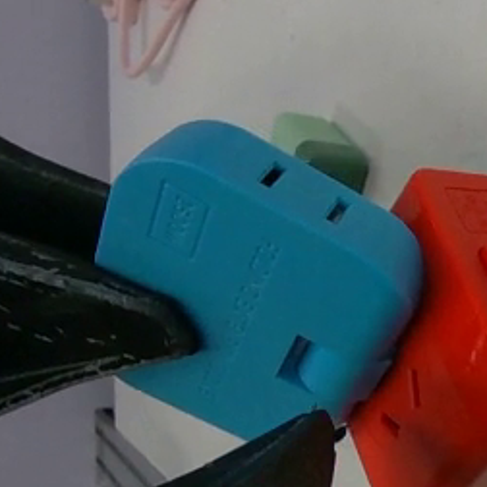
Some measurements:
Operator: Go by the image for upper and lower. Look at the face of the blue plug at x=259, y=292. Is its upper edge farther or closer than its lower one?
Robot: closer
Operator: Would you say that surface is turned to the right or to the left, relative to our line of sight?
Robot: to the left
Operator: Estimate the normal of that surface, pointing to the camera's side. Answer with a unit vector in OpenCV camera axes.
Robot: x=-0.36, y=0.53, z=-0.77
